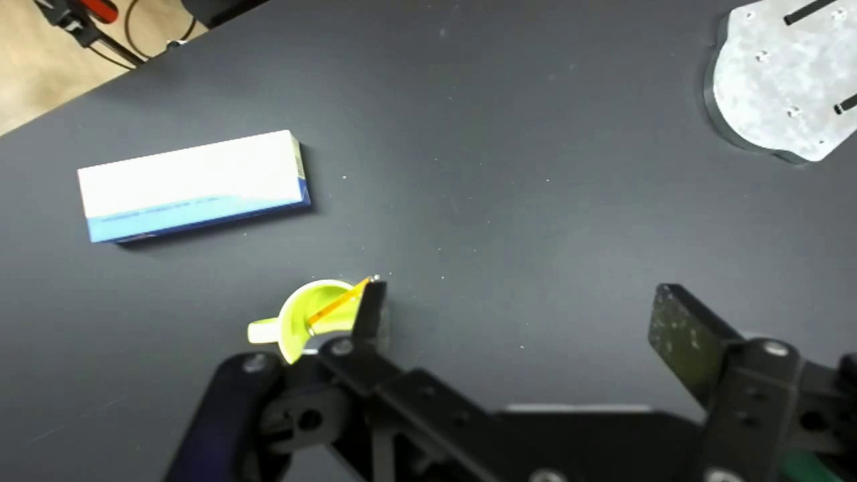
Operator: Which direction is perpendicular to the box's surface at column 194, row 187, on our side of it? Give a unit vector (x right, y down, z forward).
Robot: (0.03, -0.04, -1.00)
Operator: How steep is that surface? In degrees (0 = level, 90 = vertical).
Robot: 1 deg
